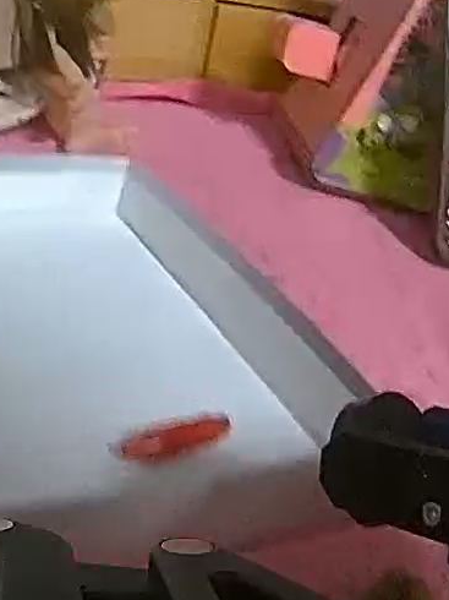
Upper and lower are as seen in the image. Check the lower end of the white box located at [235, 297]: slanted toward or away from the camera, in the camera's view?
Toward the camera

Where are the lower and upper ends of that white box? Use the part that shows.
[346, 417] and [118, 181]

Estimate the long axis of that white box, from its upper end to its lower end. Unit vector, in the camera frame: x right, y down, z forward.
x=0.53, y=0.52, z=-0.67

